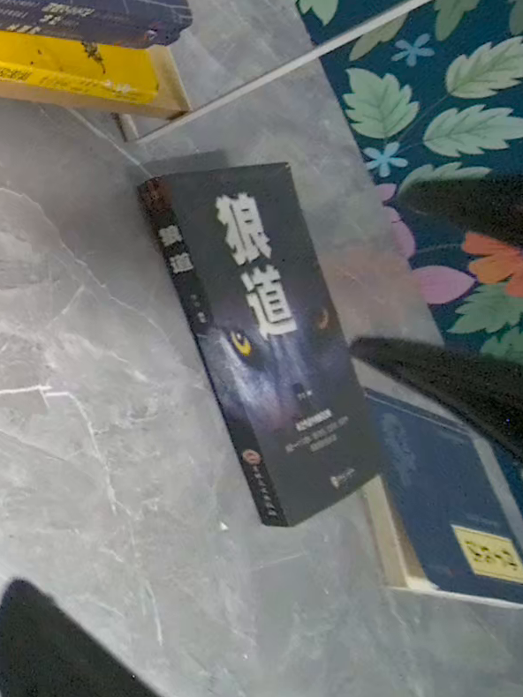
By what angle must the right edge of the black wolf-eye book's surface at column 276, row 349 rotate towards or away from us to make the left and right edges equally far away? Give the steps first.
Normal (right, down, forward): [0.89, -0.20, -0.42]
Result: turn it 65° towards us
